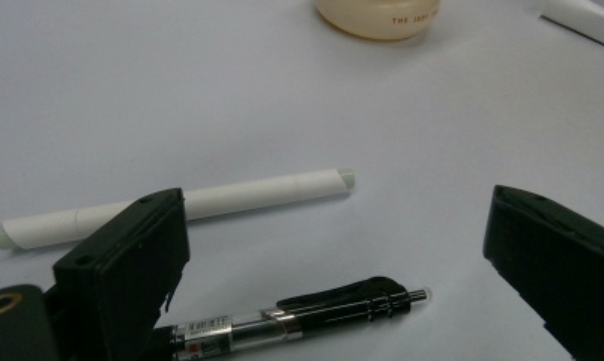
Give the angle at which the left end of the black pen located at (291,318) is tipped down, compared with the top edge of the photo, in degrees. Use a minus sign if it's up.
13
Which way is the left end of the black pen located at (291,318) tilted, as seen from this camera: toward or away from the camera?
toward
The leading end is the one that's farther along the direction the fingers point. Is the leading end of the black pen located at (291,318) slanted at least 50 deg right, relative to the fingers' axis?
yes
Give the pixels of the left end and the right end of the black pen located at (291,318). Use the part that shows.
(140,352) and (428,287)
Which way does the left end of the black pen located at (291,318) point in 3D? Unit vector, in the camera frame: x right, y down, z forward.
[-0.96, 0.12, -0.24]
